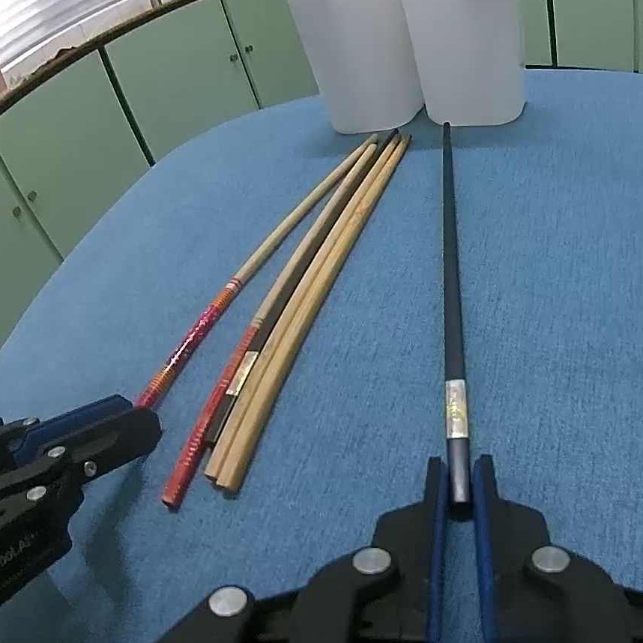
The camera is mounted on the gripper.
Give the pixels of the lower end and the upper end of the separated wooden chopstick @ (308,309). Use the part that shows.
(225,491) and (409,136)
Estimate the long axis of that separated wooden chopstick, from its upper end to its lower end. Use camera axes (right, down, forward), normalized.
[-0.36, 0.73, -0.58]
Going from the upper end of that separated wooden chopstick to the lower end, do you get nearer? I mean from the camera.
yes
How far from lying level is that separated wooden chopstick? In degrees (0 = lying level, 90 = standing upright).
0°
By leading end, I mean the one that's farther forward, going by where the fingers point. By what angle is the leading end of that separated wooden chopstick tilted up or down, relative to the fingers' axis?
38° up
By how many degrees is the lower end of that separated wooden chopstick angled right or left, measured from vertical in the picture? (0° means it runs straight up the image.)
27° left
